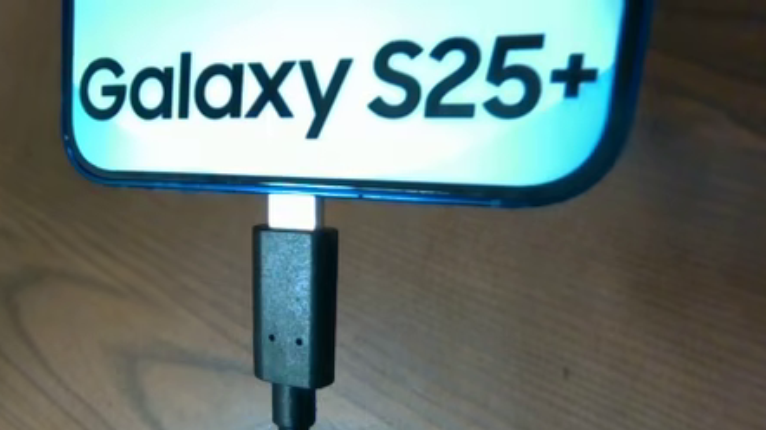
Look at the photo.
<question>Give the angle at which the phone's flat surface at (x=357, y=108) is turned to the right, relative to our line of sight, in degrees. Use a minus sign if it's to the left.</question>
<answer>-13</answer>
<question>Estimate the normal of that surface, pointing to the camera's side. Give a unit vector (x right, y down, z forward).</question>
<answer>x=-0.18, y=-0.03, z=-0.98</answer>
